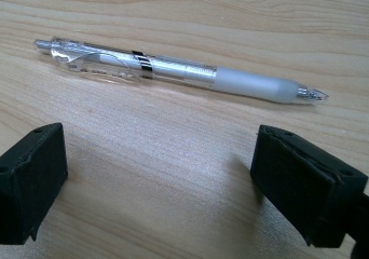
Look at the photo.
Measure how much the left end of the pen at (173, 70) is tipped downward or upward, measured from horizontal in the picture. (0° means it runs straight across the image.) Upward by 10°
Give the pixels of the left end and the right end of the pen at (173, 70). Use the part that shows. (34, 47) and (327, 97)
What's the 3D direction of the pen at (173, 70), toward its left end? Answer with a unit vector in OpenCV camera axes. (-0.98, -0.19, -0.09)
